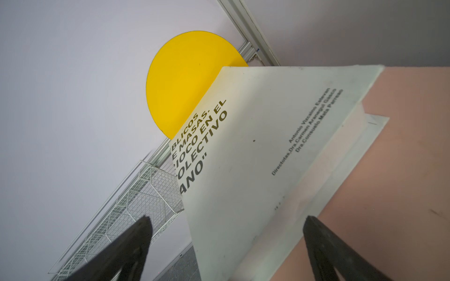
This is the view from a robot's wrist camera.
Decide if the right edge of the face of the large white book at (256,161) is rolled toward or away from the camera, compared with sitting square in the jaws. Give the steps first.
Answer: Normal (right, down, forward): (-0.70, -0.46, -0.55)
Line between the fingertips: (1.00, 0.00, 0.00)
Result: toward
